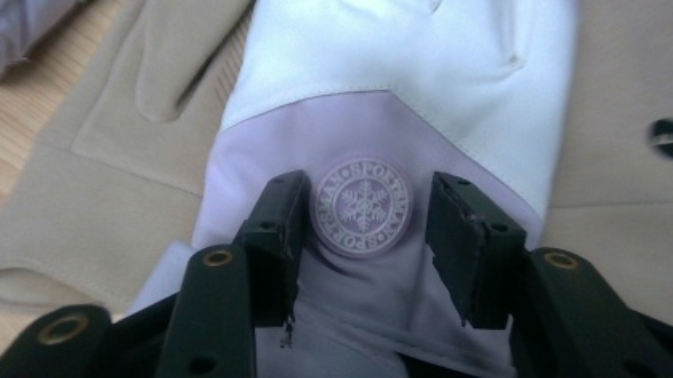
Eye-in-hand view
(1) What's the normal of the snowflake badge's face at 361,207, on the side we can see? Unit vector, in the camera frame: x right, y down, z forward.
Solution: x=0.00, y=-0.06, z=-1.00
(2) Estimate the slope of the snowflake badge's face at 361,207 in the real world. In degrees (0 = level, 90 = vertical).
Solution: 15°
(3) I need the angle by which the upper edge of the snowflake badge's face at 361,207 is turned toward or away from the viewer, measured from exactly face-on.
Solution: Away from the viewer by 1°
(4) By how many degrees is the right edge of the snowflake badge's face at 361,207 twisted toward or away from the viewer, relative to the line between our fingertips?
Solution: Toward the viewer by 1°
